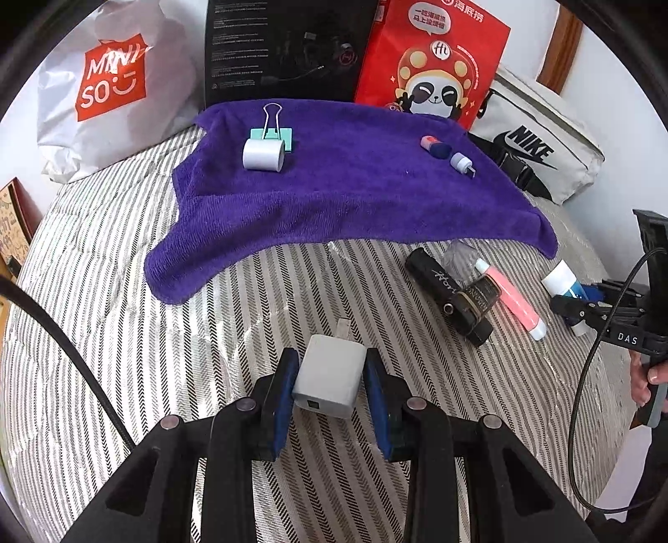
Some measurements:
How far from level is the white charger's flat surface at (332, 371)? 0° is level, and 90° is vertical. 8°.
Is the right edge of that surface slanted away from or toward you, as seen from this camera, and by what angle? 2° away from me.
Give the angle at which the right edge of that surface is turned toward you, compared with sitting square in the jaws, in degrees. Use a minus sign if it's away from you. 0
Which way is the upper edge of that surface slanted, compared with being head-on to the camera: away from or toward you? Away from me.
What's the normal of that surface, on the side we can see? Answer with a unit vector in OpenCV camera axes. [0.04, -0.63, -0.78]
